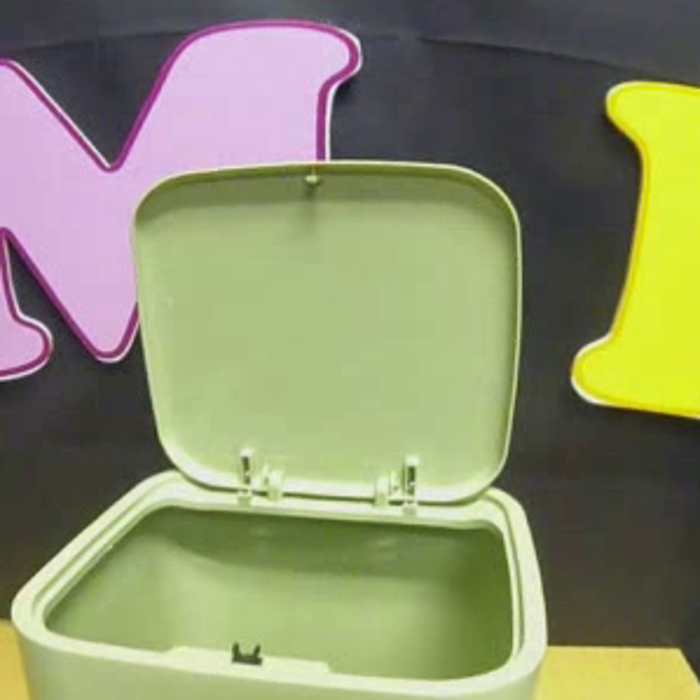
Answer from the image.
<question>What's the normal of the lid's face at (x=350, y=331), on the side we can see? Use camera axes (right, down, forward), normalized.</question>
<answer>(-0.15, 0.17, -0.97)</answer>
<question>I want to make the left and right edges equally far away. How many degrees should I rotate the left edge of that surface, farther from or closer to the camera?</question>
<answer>turn it 8 degrees closer to the camera</answer>
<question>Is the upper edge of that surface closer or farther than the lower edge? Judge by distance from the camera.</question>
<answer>closer</answer>
